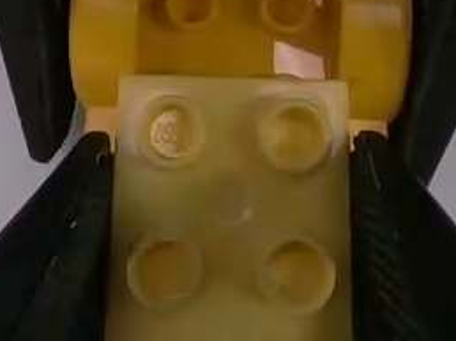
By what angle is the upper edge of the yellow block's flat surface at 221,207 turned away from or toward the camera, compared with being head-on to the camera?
Toward by 4 deg
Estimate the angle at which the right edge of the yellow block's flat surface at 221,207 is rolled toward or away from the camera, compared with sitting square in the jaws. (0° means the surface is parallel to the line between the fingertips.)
Toward by 1 deg
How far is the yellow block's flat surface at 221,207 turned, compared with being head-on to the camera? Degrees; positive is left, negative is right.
1
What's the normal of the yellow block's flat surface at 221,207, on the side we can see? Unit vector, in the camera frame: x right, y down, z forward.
[-0.02, 0.02, -1.00]
